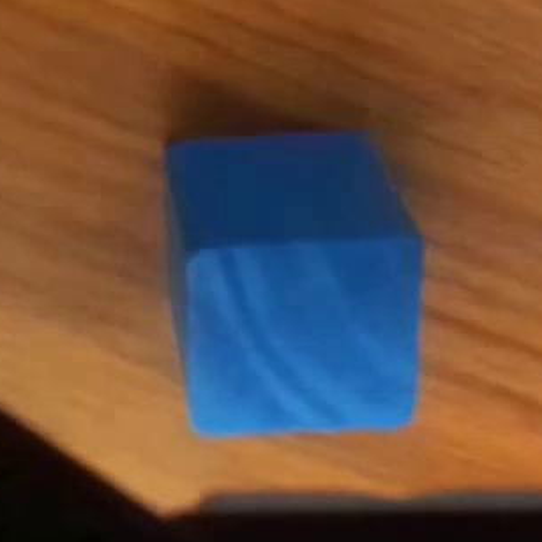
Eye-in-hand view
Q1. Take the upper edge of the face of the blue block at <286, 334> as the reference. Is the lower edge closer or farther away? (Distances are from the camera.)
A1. Farther away

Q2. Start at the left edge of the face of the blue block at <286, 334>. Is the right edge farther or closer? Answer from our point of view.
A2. Farther

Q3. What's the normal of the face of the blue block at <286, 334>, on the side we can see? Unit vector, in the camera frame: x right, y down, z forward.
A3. (0.13, 0.51, -0.85)

